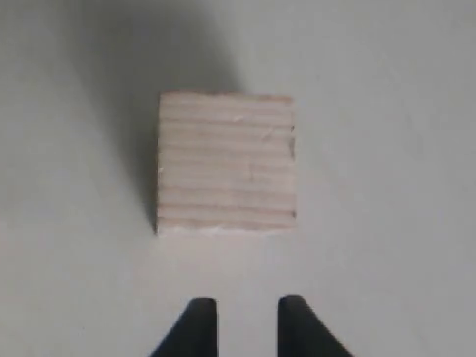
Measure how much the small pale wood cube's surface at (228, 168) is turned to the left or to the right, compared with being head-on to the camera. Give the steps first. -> Normal (right, down, forward): (0.19, -0.15, -0.97)
Result: 10 degrees right
